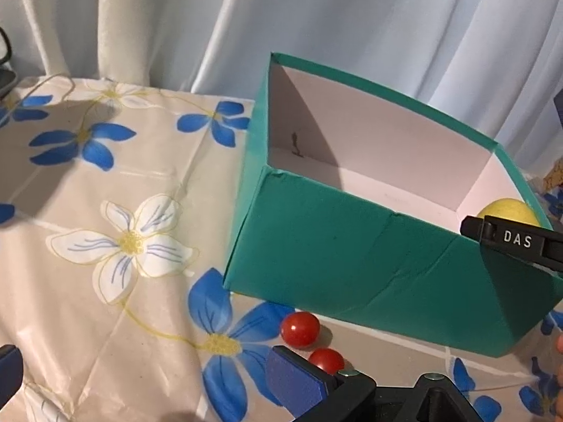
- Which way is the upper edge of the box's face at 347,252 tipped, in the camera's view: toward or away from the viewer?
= toward the viewer
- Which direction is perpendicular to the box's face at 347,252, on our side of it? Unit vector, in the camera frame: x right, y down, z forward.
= (-0.05, 0.65, -0.76)
